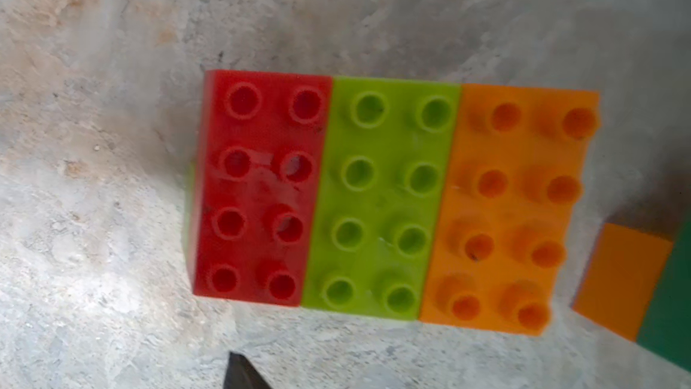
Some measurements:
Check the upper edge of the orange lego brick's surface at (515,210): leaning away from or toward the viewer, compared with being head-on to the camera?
Toward the viewer.
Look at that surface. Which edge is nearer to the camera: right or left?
The left edge.
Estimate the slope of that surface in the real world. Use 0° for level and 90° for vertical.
1 degree.
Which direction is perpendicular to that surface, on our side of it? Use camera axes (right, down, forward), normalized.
(0.38, 0.24, -0.89)
